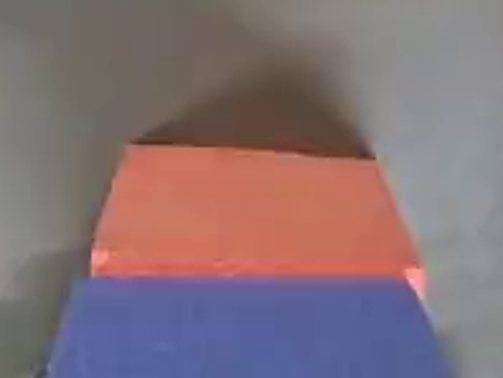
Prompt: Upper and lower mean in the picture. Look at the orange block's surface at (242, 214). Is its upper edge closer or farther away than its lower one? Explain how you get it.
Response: Normal (right, down, forward): x=0.07, y=-0.93, z=-0.36
Result: farther away

